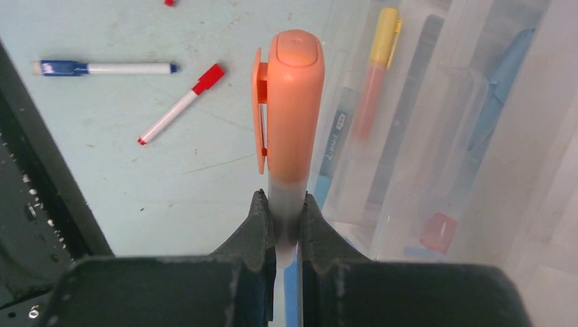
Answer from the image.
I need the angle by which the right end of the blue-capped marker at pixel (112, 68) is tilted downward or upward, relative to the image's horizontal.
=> 0 degrees
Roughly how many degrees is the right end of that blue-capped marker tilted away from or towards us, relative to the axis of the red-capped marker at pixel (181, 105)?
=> 0 degrees
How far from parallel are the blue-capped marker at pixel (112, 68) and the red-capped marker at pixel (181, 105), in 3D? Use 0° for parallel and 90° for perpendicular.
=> 41 degrees
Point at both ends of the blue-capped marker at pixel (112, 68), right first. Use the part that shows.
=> (177, 68) and (32, 68)
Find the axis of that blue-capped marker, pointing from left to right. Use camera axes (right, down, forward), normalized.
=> (0.96, -0.09, 0.27)
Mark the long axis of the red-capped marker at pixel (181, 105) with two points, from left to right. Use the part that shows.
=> (140, 144) and (221, 68)
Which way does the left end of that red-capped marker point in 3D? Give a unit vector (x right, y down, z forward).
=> (-0.74, 0.67, 0.06)
